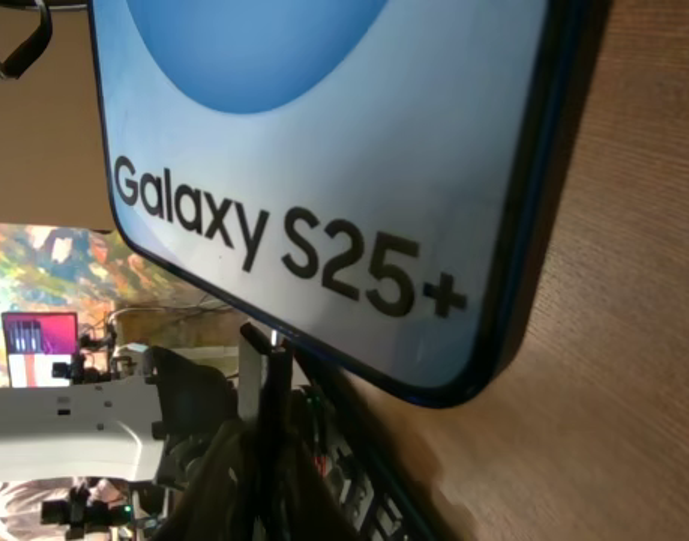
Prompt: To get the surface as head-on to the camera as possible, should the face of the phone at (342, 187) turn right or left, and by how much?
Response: turn it 37 deg right

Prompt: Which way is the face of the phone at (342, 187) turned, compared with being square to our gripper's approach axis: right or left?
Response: left

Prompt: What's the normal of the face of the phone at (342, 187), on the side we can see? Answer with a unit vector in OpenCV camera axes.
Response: [-0.60, 0.23, -0.76]

